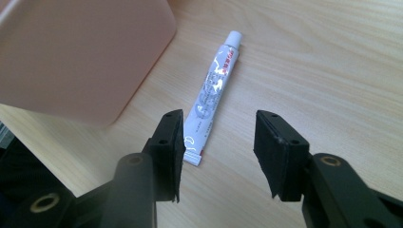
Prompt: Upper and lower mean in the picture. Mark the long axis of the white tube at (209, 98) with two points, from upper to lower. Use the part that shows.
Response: (234, 30) and (185, 162)

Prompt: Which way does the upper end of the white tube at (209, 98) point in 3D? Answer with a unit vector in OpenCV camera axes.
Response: (0.35, -0.93, 0.07)

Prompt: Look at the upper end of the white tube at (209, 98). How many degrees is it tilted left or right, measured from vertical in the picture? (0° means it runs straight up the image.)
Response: 21 degrees right

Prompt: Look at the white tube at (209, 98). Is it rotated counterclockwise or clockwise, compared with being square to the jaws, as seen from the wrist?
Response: Clockwise

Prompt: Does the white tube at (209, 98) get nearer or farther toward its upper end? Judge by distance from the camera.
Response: Farther

